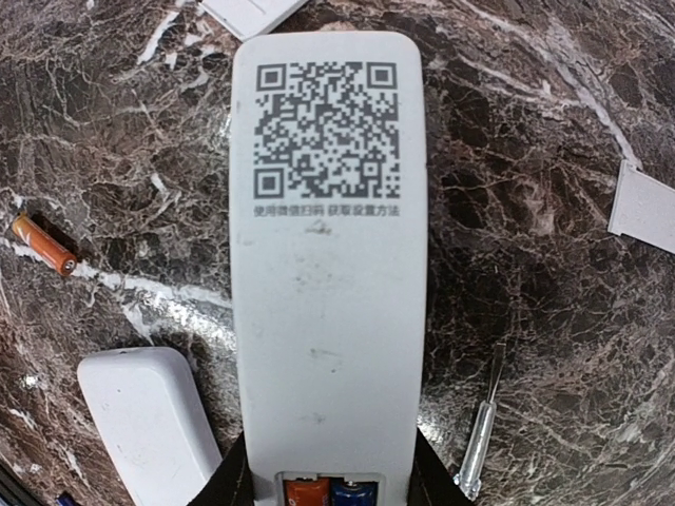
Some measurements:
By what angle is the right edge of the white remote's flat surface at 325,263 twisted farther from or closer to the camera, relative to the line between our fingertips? 2 degrees closer.
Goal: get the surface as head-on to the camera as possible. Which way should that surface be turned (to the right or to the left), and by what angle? Turn it 3 degrees right.
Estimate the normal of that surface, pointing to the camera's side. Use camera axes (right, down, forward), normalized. (-0.02, 0.10, -1.00)
